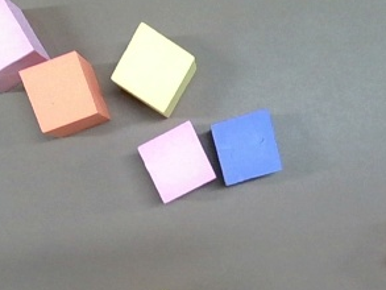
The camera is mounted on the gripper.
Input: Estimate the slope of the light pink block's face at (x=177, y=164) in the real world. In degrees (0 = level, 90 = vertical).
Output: 1°
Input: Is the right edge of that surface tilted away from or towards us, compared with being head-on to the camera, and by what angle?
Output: 5° towards
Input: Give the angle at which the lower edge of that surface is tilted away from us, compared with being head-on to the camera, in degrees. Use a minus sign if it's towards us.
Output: 0
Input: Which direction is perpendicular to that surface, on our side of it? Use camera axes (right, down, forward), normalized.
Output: x=-0.06, y=-0.03, z=-1.00
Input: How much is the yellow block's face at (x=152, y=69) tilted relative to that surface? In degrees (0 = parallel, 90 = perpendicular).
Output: 1°
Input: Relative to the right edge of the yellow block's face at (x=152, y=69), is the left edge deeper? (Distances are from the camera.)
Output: yes
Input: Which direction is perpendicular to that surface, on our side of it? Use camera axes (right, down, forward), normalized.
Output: x=-0.08, y=-0.03, z=-1.00
